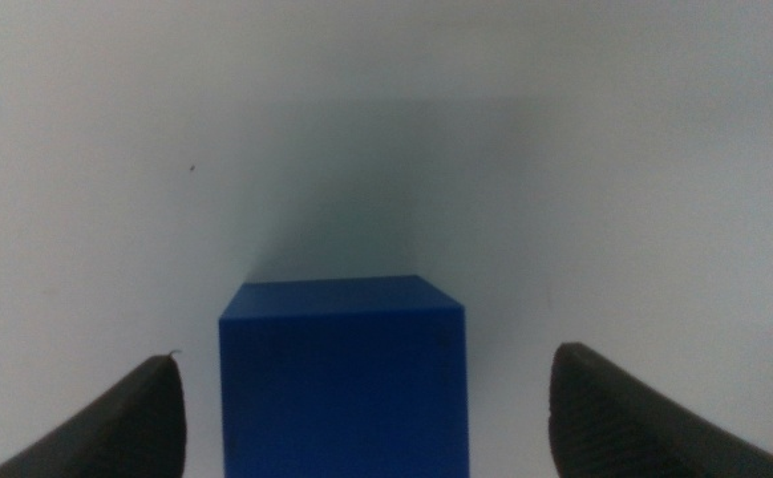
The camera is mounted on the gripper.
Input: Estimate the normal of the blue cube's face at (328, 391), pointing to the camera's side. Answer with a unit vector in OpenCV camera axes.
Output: [0.14, 0.02, -0.99]
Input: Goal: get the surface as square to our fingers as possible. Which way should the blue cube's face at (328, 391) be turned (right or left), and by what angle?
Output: Turn it 5 deg left.
